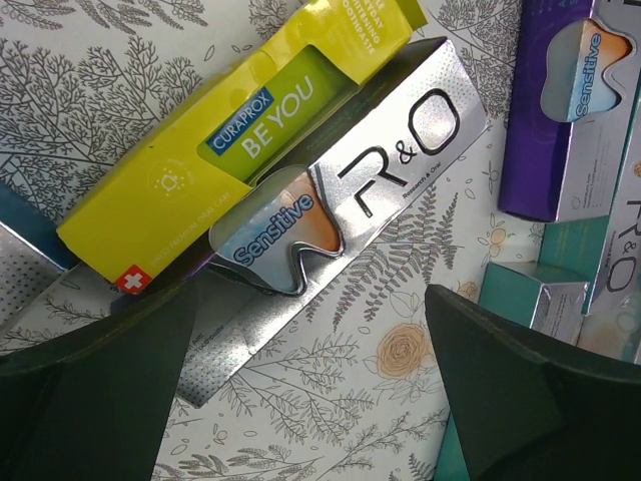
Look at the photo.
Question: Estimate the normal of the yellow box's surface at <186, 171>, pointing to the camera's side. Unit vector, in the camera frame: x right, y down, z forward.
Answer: [0.43, 0.28, -0.86]

